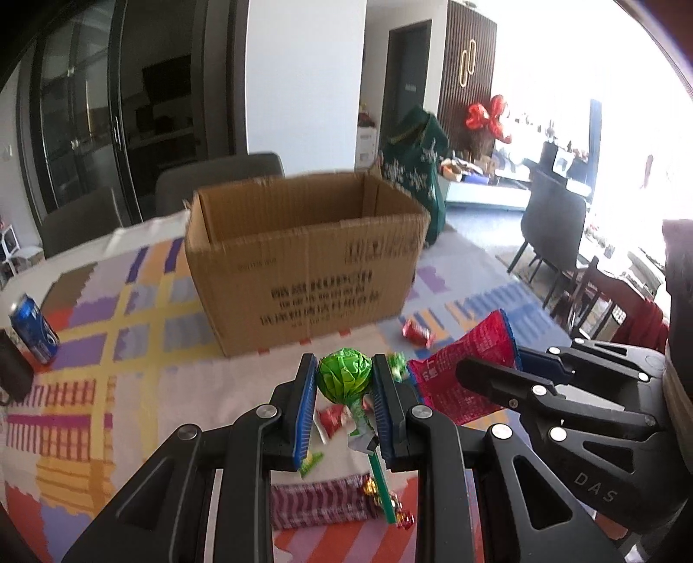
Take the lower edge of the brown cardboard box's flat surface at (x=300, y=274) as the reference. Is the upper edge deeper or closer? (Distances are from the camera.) Closer
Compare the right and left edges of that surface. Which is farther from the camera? Right
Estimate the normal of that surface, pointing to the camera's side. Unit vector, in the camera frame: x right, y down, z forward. x=0.37, y=0.64, z=-0.68
